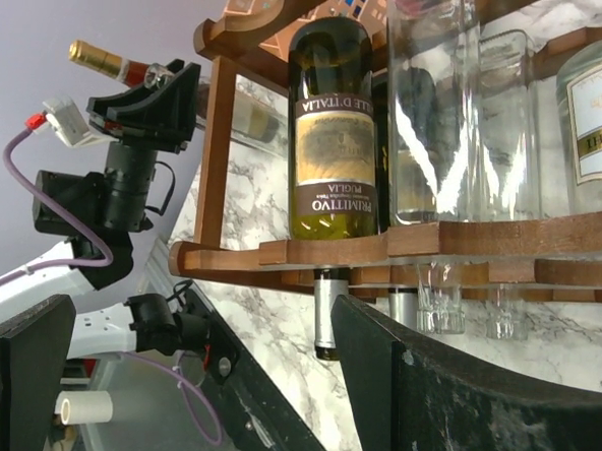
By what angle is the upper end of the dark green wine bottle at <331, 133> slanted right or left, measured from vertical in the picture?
1 degree left
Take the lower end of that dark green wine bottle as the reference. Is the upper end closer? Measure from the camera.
nope
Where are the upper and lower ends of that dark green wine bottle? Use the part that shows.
<329, 17> and <334, 239>
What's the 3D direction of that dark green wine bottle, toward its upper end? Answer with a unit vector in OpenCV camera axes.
[-0.01, -0.98, 0.18]
